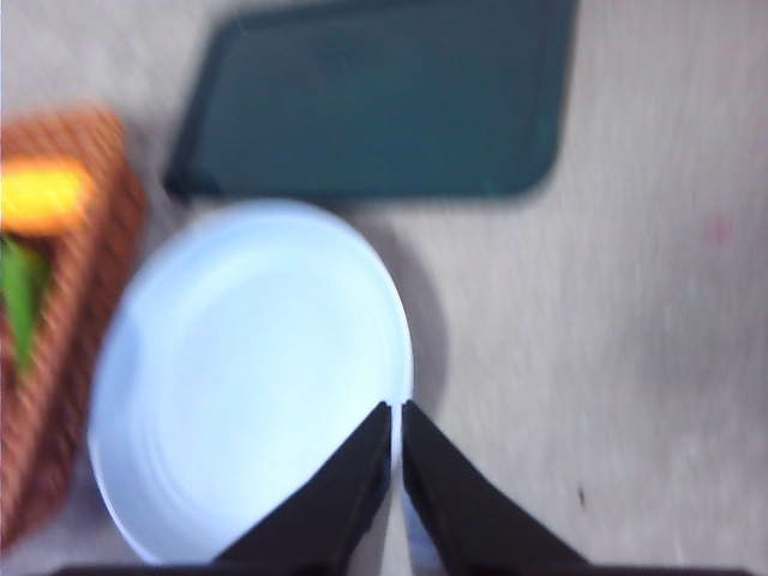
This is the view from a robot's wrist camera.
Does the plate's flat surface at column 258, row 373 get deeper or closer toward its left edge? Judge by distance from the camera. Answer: Deeper.
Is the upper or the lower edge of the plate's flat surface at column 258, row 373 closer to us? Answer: Lower.
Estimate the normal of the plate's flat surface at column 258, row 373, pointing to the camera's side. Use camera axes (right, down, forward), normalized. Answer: [-0.39, -0.30, -0.87]
